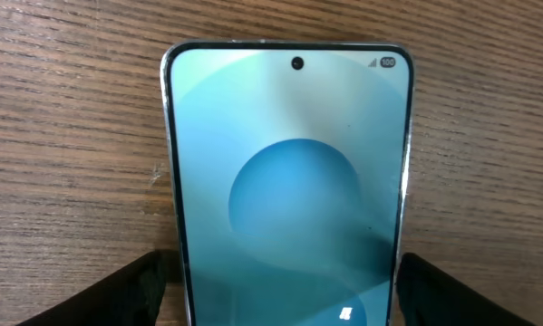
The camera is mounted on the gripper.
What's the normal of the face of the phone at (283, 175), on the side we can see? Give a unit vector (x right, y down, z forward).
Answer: [0.06, 0.24, -0.97]
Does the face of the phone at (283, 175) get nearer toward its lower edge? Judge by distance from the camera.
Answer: No
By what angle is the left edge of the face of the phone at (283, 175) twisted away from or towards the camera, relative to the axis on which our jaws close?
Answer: Towards the camera by 7 deg
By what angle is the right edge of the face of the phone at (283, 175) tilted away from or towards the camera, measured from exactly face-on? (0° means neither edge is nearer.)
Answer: Away from the camera by 6 deg
